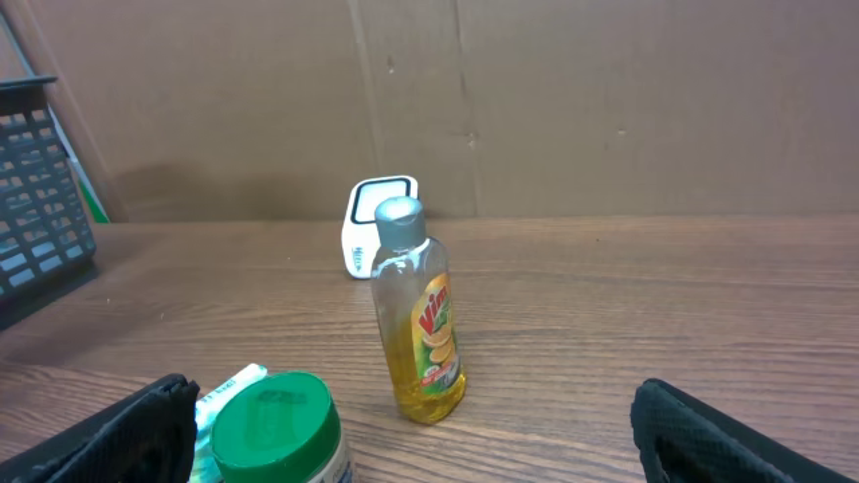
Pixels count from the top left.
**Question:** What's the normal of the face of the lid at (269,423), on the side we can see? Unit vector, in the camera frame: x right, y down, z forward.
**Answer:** [-0.13, -0.89, -0.44]

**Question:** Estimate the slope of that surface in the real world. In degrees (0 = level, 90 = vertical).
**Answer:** 1°

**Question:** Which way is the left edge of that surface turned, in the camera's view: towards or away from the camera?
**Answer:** away from the camera

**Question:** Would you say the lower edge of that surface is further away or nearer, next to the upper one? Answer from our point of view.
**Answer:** nearer

